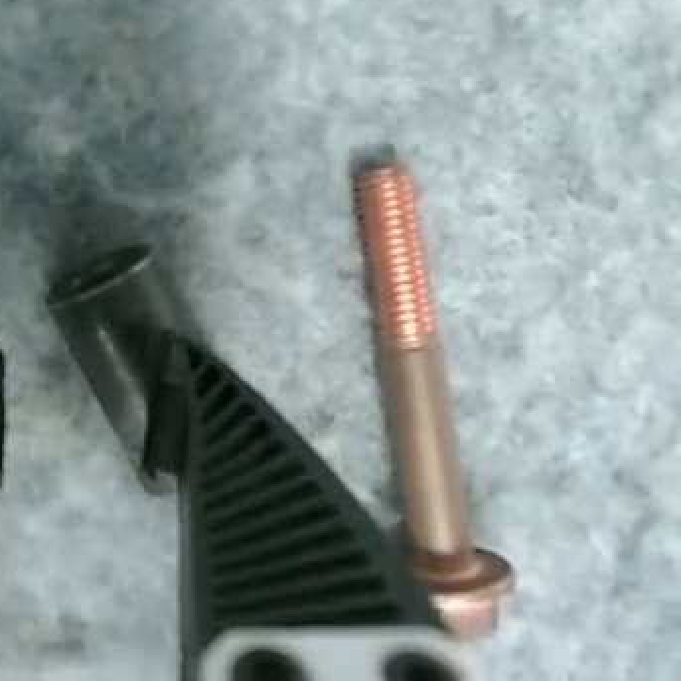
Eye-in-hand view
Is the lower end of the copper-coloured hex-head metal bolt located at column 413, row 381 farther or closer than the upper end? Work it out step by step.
Ends: lower column 456, row 638; upper column 375, row 153
Axis, upper to lower (right, down, forward): (0.14, 0.97, 0.22)
Result: Farther
